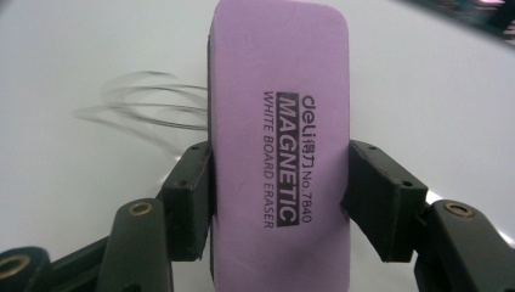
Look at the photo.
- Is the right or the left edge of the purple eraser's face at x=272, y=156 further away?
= Right
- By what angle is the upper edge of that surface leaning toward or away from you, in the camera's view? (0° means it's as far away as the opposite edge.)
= 5 degrees toward
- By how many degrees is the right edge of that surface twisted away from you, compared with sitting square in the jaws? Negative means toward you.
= 9
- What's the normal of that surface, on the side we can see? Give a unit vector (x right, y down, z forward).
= x=0.17, y=0.04, z=-0.98
